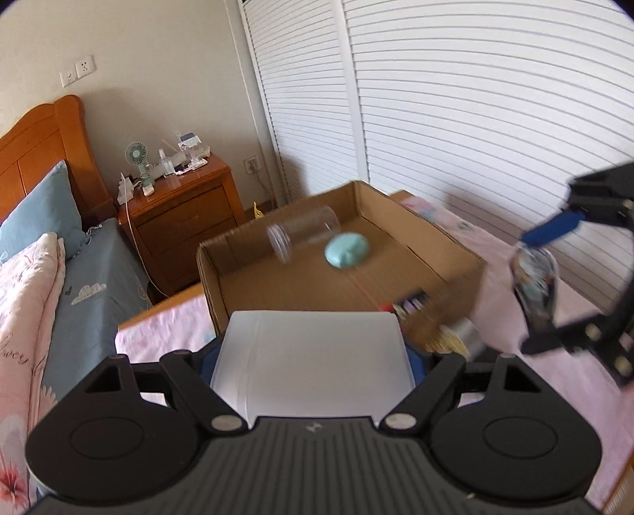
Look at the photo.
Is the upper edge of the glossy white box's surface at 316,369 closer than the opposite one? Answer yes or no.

no

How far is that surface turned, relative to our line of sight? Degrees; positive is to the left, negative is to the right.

-2

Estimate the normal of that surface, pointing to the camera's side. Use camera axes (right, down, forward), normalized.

[0.03, -0.85, -0.53]

